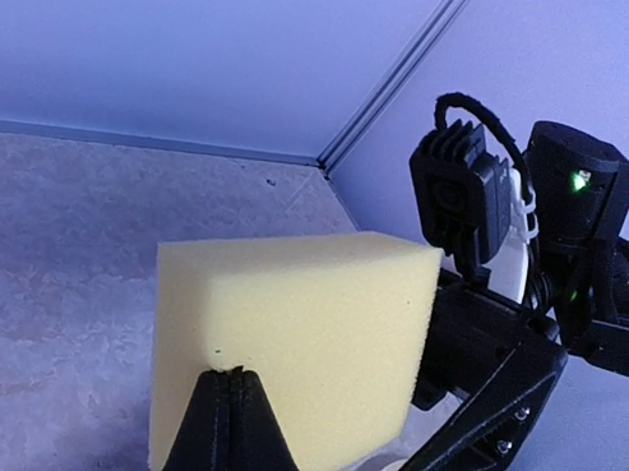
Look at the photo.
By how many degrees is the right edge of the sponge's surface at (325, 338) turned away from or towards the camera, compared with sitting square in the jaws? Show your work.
Normal (right, down, forward): x=0.66, y=0.18, z=-0.73
Line between the fingertips: x=0.98, y=-0.04, z=0.19
Result: away by 30 degrees
